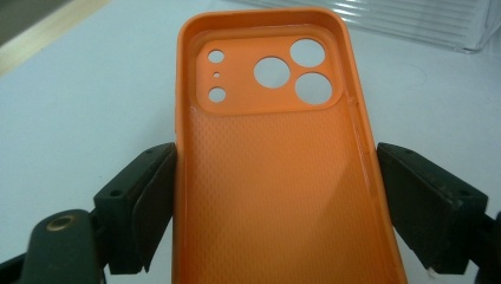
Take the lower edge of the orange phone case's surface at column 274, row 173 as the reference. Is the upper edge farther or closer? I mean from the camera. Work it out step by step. Normal (right, down, forward): (0.00, -0.32, -0.95)
Result: farther
